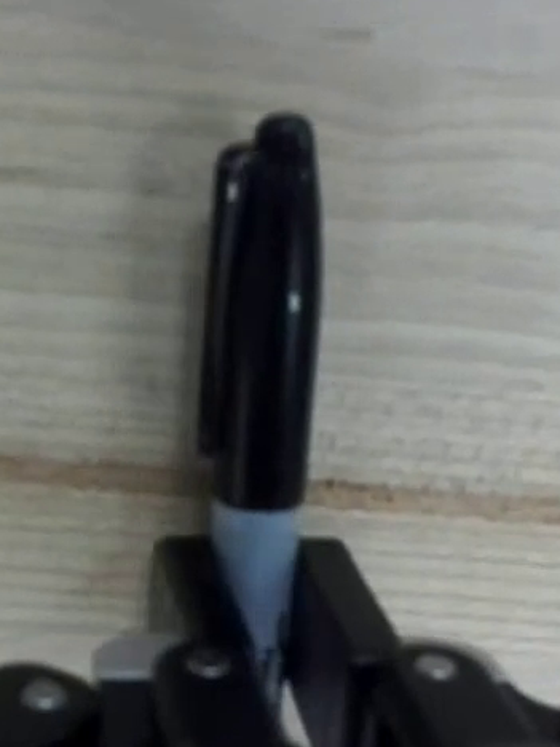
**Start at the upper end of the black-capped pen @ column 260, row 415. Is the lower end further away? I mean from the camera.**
yes

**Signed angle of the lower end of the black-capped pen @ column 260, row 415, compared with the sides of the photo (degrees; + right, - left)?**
-1

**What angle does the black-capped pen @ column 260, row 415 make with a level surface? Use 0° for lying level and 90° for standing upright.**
2 degrees

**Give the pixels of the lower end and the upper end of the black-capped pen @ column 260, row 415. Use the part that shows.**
column 255, row 705 and column 266, row 114

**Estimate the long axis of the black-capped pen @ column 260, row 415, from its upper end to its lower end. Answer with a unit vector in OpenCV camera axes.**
[-0.01, 0.98, 0.18]

